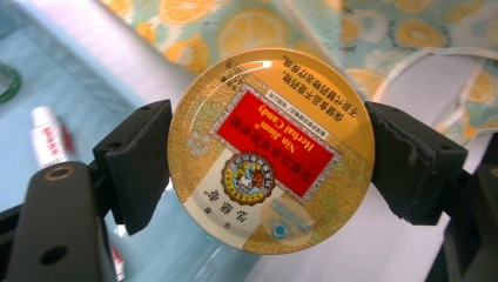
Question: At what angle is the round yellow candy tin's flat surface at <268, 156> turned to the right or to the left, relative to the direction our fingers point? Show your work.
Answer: Normal (right, down, forward): x=-0.03, y=0.03, z=-1.00
Fingers: x=0.00, y=-0.30, z=0.95
Result: left by 2 deg

